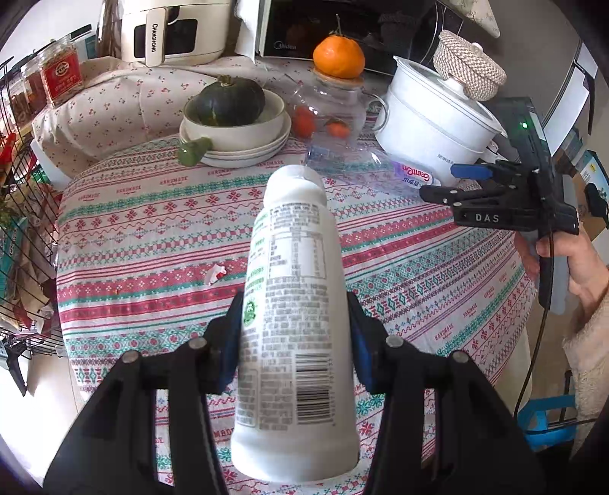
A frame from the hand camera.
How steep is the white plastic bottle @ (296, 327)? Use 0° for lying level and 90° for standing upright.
4 degrees
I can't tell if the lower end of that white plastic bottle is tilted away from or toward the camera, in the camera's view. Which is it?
Toward
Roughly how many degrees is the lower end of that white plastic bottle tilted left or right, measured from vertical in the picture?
Right by 2 degrees
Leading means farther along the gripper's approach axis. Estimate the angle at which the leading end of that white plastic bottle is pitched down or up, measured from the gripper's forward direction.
Up by 38 degrees
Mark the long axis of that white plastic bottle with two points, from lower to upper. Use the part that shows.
(301, 484) and (290, 165)
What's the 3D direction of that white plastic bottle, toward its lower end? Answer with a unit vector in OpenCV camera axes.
x=0.05, y=0.83, z=-0.56
